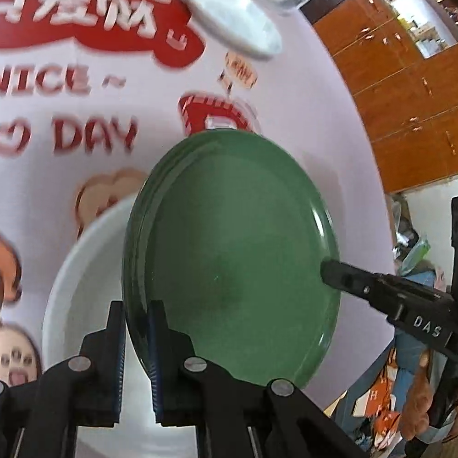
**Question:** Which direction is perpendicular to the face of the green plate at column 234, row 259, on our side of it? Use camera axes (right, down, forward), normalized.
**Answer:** x=0.63, y=-0.12, z=-0.77

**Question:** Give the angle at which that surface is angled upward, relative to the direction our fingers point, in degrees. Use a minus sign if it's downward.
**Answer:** 21

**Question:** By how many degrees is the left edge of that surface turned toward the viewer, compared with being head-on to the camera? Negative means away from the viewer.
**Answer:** 40

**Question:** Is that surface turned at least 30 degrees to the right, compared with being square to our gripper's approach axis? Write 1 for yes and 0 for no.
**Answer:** 0

